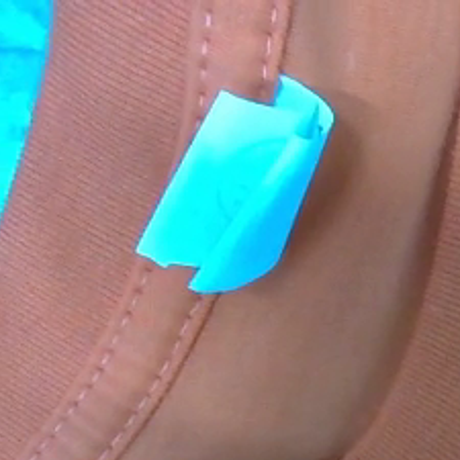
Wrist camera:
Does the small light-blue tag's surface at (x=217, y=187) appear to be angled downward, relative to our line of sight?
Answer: Yes.
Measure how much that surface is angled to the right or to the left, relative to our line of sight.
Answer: To the left by 3°.
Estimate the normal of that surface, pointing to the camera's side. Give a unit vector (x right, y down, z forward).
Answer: x=-0.05, y=0.36, z=-0.93
